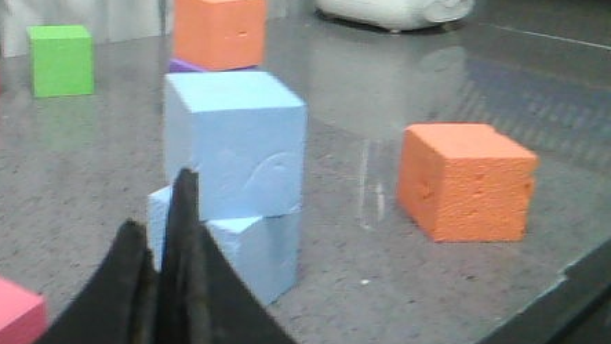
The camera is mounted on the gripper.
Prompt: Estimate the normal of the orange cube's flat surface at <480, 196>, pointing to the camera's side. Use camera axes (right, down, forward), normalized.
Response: [0.25, 0.42, -0.87]

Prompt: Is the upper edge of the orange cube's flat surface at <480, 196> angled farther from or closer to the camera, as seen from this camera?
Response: closer to the camera

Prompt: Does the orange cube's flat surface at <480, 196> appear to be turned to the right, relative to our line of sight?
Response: yes

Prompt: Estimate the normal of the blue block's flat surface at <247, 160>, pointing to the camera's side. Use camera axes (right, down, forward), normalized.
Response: [0.44, 0.40, -0.80]

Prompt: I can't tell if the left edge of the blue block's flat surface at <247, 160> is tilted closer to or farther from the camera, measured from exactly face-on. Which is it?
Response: closer to the camera

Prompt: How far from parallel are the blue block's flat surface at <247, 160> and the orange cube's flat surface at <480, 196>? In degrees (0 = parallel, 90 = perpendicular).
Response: 12°

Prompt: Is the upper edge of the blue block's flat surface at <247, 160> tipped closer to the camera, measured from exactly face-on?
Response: yes

